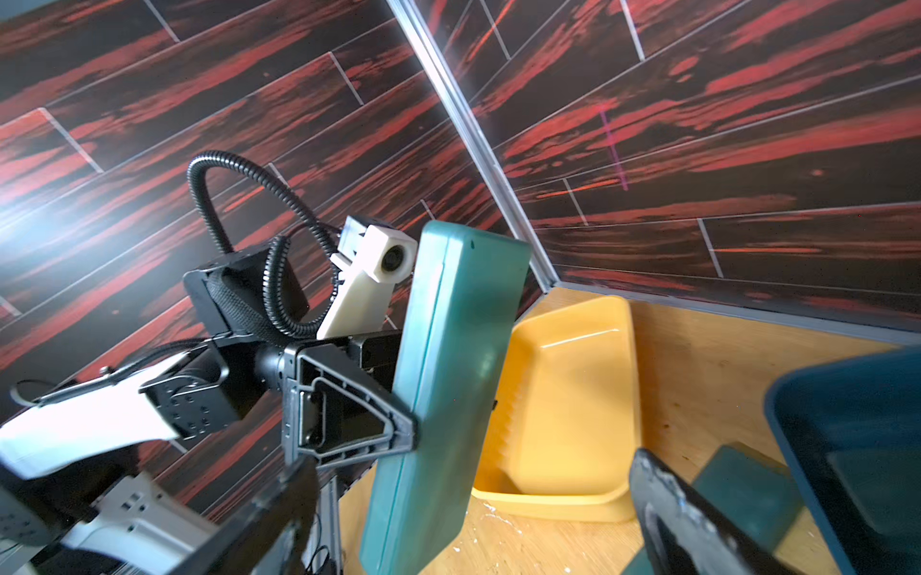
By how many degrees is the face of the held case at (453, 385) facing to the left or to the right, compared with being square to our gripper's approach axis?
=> 44° to the right
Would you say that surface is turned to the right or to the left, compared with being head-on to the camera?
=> To the right
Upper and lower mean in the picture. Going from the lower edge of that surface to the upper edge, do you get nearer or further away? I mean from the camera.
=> Nearer
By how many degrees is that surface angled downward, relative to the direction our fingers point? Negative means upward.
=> -4
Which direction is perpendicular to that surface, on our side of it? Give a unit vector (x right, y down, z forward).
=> (0.68, 0.28, -0.68)
